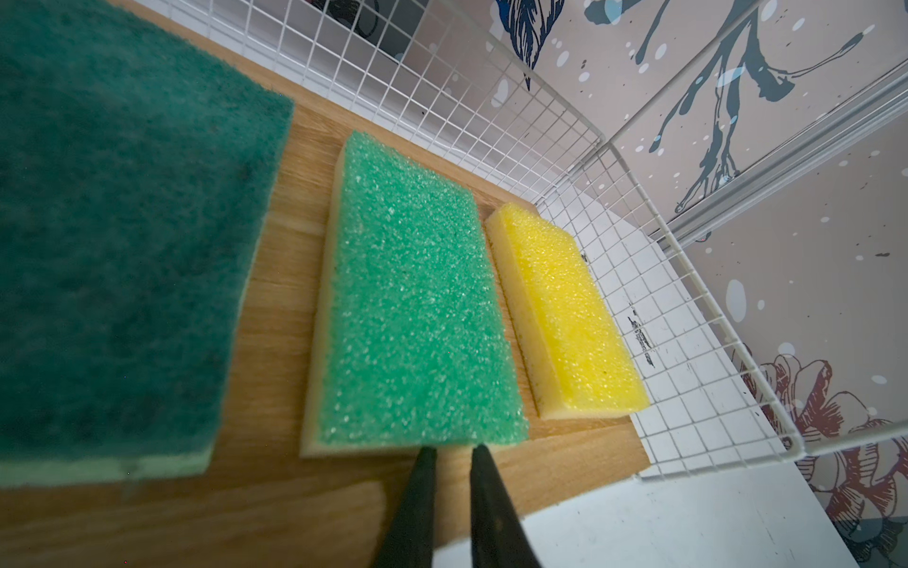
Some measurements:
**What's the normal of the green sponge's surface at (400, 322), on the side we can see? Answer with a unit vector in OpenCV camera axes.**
[0.58, -0.50, -0.64]

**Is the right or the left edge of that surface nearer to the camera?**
The left edge.

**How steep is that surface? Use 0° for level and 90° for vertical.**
2 degrees.

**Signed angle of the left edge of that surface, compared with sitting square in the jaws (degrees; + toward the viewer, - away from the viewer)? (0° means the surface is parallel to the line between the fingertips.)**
35

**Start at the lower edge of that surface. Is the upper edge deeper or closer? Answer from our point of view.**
Deeper.

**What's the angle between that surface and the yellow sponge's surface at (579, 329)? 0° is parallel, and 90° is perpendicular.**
1 degree.

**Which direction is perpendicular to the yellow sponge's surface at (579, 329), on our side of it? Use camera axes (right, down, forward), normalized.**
[0.57, -0.52, -0.63]

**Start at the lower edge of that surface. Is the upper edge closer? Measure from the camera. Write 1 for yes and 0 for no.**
0

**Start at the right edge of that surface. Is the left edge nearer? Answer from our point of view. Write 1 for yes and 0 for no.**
1

